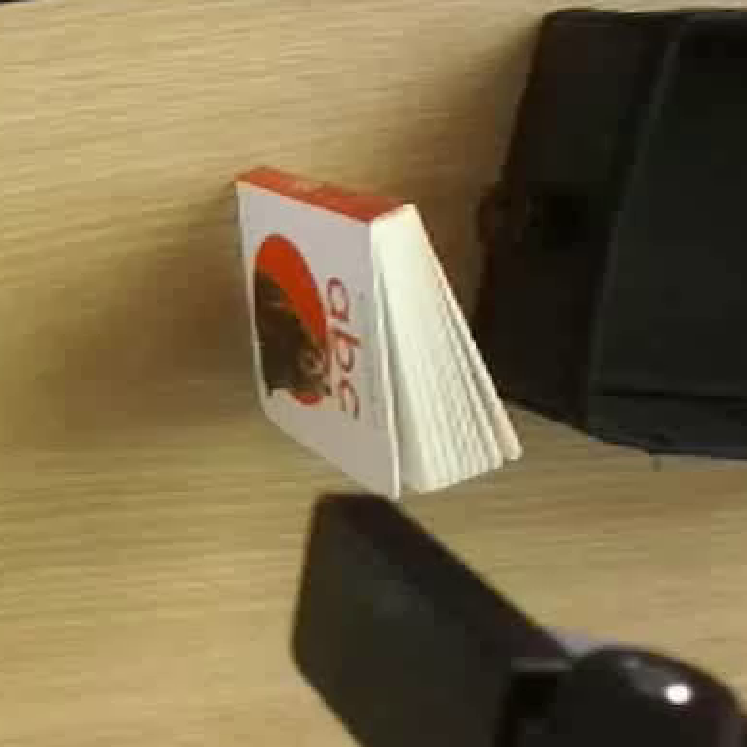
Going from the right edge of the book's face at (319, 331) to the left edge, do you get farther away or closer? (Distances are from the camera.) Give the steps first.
Normal (right, down, forward): (-0.90, 0.21, -0.39)
Result: farther away

